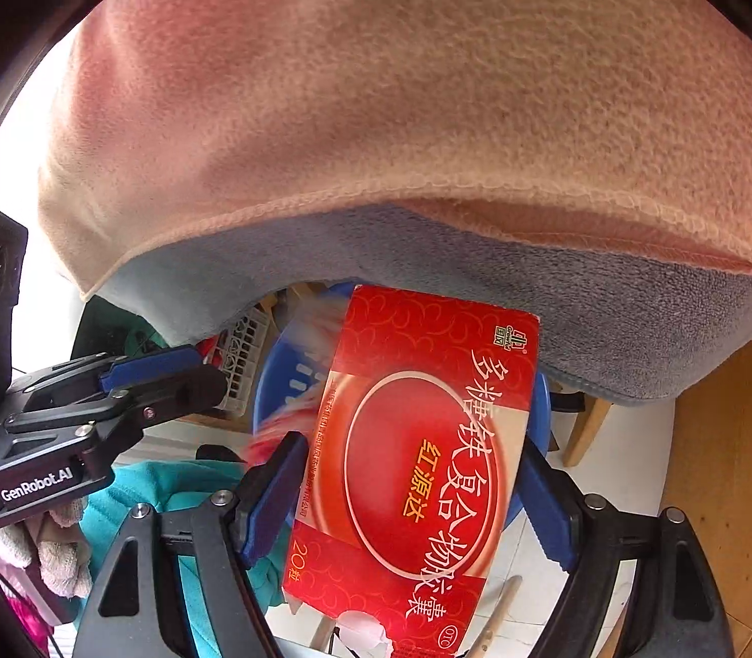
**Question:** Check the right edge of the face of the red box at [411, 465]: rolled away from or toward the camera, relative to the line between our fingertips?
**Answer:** Toward the camera

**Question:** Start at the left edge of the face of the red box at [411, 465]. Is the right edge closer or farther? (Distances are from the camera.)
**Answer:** Closer

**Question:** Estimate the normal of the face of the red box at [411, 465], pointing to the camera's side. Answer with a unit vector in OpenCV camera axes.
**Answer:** x=-0.29, y=-0.37, z=-0.88

